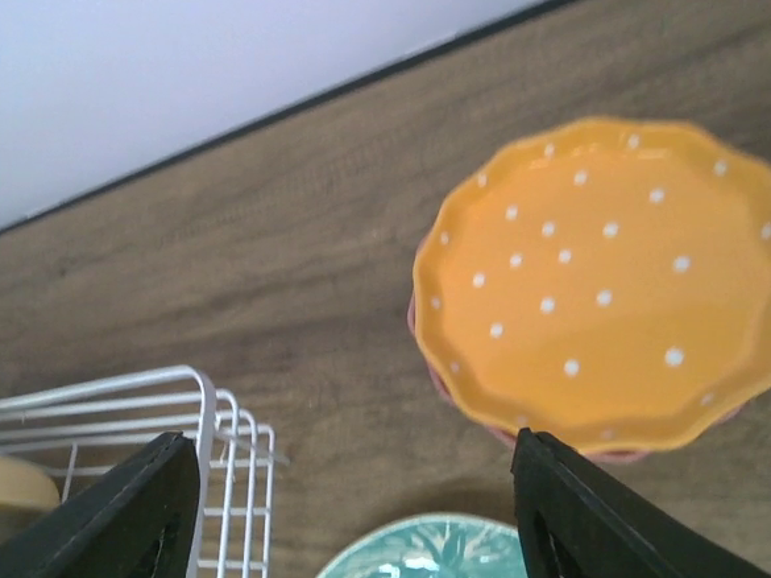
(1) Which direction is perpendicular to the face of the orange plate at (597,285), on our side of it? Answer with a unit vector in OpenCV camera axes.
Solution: x=-0.46, y=-0.36, z=-0.81
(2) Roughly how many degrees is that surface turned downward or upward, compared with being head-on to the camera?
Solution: 22° up
